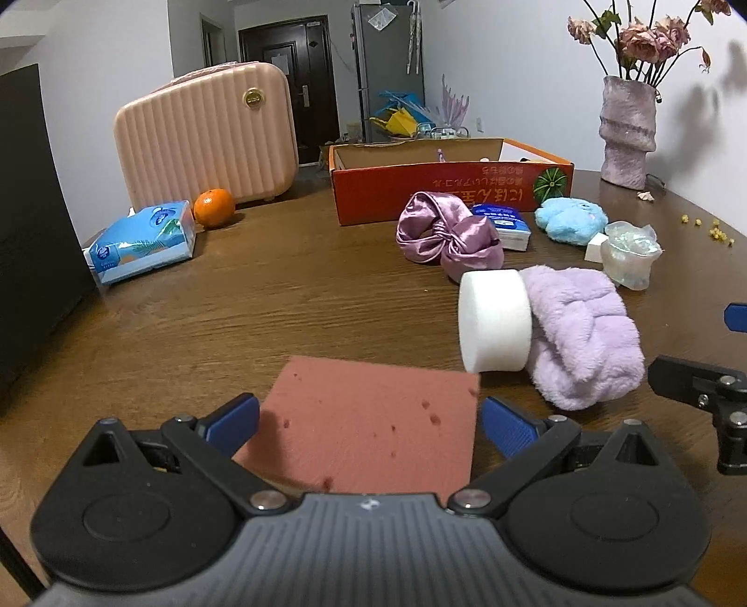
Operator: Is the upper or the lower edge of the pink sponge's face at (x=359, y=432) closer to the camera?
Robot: lower
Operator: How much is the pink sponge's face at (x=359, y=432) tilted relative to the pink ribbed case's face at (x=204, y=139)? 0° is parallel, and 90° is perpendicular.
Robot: 86°
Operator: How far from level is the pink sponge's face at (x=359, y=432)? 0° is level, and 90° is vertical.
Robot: 4°
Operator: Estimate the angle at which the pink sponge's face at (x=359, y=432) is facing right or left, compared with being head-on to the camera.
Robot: 9° left
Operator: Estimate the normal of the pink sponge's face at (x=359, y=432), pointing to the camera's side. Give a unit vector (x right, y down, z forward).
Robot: x=-0.10, y=-0.78, z=-0.61
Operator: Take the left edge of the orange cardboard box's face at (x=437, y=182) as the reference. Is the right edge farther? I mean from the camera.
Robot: yes
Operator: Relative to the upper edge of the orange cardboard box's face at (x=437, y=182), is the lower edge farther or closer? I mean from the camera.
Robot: farther
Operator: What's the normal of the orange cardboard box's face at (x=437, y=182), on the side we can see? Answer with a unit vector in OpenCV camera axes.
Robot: x=0.12, y=0.59, z=-0.79
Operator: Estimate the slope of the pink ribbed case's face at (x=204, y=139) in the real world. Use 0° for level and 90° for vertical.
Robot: 89°
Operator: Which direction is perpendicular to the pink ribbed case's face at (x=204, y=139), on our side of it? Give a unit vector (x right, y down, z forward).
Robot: x=0.16, y=0.54, z=-0.82
